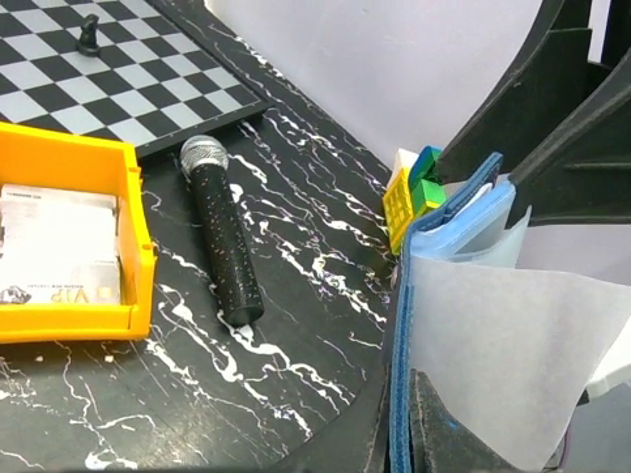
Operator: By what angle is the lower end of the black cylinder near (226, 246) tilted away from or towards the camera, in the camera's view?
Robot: Towards by 35°.
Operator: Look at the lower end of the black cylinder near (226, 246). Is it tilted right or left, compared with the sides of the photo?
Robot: Right.
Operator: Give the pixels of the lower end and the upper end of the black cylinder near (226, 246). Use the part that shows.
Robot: (248, 324) and (204, 164)
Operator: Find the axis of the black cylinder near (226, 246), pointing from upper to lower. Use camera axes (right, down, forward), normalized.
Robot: x=0.27, y=0.80, z=-0.54
